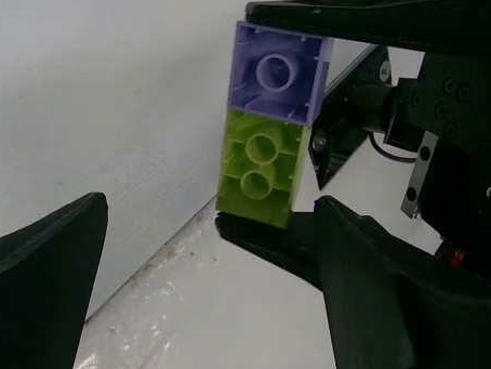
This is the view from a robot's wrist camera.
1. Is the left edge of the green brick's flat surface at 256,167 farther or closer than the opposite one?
Farther
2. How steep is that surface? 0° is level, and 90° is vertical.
62°
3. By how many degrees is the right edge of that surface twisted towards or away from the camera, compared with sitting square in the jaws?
20° towards the camera
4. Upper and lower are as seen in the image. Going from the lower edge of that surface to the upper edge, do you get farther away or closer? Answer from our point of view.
Closer
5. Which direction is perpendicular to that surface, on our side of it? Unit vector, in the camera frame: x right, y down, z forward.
x=-0.30, y=0.35, z=-0.89
